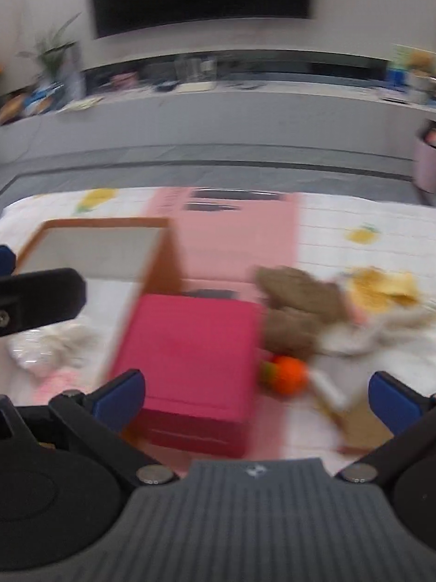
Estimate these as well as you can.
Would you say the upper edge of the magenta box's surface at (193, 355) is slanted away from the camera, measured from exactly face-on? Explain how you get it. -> Normal (right, down, forward): (-0.11, -0.66, -0.74)
Result: Yes.
